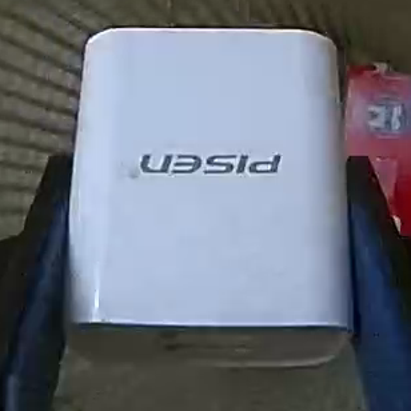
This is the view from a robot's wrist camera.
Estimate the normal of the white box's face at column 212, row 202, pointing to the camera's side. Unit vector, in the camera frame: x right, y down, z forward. (-0.04, -0.37, -0.93)
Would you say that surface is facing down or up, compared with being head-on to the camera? Up.
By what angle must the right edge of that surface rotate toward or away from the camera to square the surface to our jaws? Turn it 3 degrees away from the camera.
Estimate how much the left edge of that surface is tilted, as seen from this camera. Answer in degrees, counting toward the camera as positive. -2
